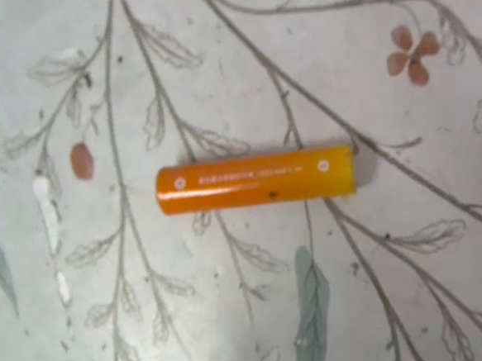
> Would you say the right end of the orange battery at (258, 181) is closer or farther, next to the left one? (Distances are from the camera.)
closer
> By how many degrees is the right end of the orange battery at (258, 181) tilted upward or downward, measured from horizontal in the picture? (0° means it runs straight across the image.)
upward by 7 deg
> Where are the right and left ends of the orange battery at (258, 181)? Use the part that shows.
(354, 169) and (156, 194)
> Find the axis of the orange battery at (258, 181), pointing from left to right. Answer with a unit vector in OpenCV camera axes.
(0.95, -0.12, -0.28)
